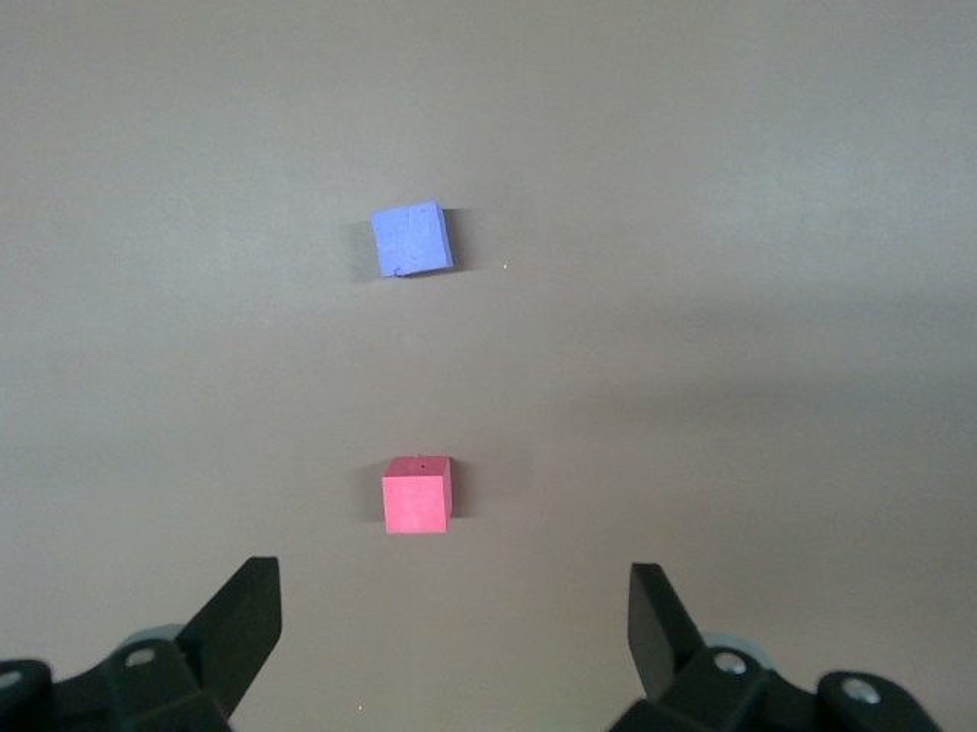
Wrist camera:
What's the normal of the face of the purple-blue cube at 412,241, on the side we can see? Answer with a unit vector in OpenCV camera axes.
x=0.01, y=0.11, z=-0.99
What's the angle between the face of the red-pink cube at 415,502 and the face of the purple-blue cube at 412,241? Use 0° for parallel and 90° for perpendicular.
5 deg
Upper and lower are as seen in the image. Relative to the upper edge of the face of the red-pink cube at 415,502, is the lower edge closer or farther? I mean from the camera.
Farther
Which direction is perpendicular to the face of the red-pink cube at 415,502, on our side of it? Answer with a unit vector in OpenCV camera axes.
x=-0.05, y=0.16, z=-0.99
